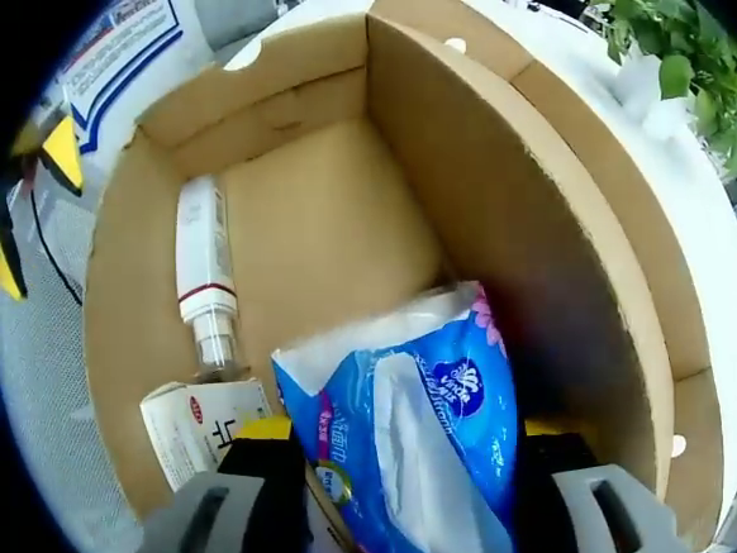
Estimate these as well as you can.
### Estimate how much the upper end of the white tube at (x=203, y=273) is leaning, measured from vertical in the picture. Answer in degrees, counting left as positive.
6

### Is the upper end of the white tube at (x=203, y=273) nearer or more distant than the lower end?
More distant

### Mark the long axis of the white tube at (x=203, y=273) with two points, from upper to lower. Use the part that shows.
(x=202, y=175) and (x=221, y=369)

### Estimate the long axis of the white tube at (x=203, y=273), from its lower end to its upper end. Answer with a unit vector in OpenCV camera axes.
x=-0.32, y=-0.91, z=0.28

